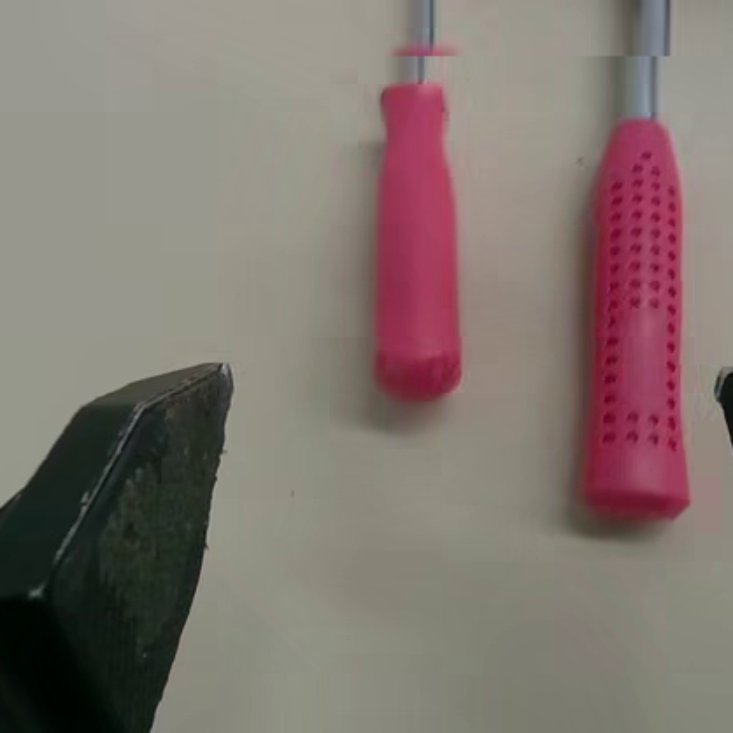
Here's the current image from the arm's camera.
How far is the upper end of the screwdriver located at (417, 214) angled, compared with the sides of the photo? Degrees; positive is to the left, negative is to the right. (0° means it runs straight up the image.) -1
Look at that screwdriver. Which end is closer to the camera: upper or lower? lower
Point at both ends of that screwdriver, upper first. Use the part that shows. (421, 0) and (414, 400)
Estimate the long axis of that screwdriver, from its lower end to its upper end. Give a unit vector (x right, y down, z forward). x=0.04, y=-0.90, z=0.43
